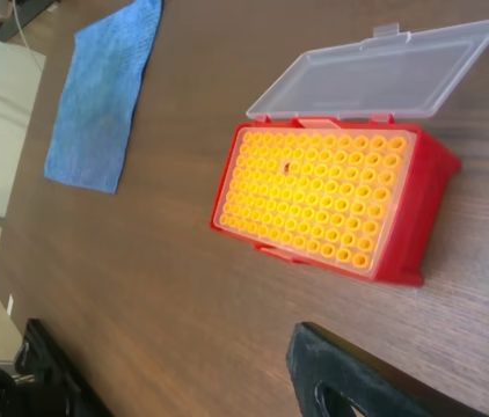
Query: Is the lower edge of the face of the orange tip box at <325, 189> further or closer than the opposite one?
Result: closer
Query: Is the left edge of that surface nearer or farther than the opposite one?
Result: farther
